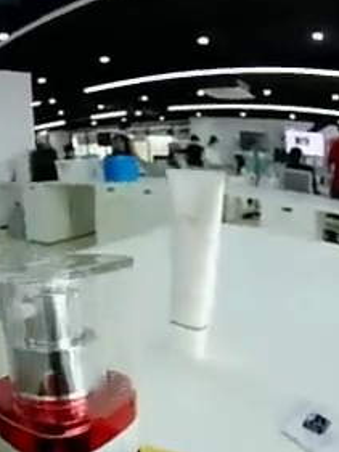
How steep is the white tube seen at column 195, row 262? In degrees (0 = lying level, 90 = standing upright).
88 degrees.
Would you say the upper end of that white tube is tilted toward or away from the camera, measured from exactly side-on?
Toward.
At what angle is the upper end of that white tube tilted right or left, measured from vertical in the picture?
3 degrees right.
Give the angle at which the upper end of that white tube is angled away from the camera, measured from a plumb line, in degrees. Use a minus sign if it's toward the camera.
2
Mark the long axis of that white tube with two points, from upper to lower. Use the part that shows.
column 196, row 170 and column 187, row 355
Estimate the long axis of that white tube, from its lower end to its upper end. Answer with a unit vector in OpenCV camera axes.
(0.02, -0.99, -0.14)
